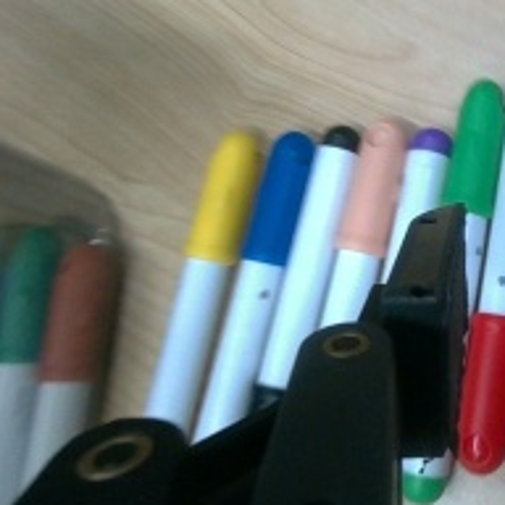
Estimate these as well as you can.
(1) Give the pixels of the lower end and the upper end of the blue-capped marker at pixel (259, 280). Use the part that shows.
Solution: (215, 440) and (300, 133)
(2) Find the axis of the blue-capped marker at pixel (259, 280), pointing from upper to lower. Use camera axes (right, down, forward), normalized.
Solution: [-0.25, 0.97, -0.01]
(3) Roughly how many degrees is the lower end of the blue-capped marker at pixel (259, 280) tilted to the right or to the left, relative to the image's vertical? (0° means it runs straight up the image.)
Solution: 16° to the left.
